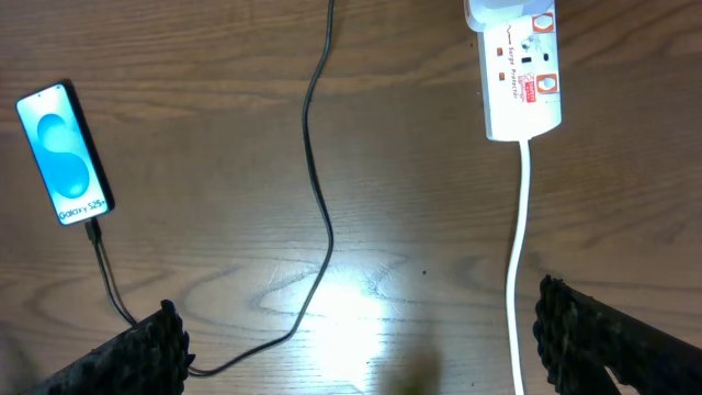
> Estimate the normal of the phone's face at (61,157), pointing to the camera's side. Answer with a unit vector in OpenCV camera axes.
x=-0.15, y=0.16, z=-0.98
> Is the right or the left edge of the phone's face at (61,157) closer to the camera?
The right edge.
